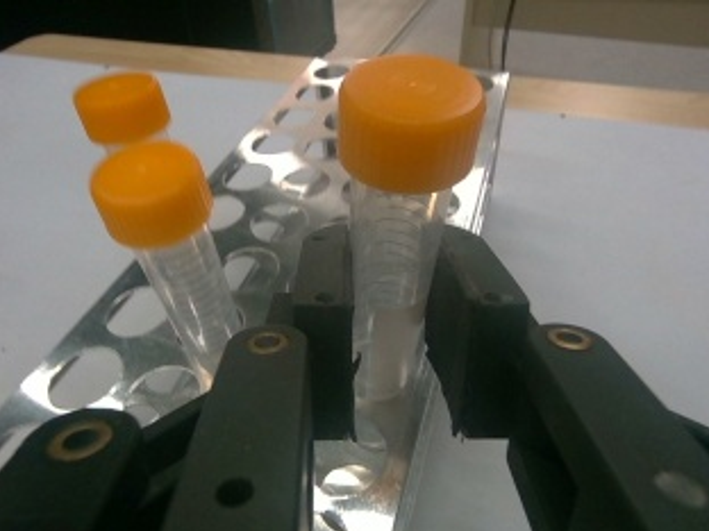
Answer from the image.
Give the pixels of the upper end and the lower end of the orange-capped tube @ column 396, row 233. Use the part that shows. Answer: column 411, row 54 and column 381, row 402
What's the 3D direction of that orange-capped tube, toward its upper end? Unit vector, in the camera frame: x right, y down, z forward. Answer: [0.00, -0.66, -0.75]
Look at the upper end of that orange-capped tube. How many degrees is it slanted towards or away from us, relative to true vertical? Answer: 4 degrees towards.
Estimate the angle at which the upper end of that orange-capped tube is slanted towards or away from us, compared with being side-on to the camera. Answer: 52 degrees towards.
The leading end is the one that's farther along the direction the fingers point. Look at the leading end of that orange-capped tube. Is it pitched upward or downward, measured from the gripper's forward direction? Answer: Down.
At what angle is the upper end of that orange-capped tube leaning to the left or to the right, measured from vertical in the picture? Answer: 5 degrees right.
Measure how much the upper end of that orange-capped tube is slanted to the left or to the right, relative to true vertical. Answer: 3 degrees right.
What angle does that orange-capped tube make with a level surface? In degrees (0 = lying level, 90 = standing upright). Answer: 85 degrees.
